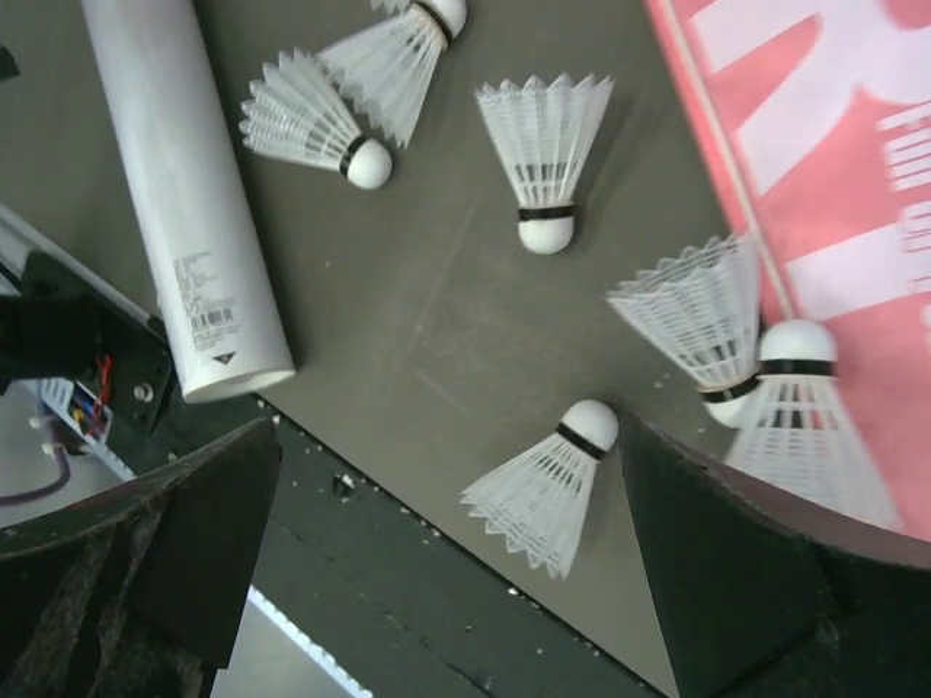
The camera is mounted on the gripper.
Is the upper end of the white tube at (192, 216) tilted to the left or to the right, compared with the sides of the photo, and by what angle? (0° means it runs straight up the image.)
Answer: 15 deg left
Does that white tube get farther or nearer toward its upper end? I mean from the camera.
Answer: farther
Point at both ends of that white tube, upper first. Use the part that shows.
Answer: (133, 0) and (241, 394)
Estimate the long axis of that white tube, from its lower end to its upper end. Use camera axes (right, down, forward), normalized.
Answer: (-0.32, -0.94, 0.14)
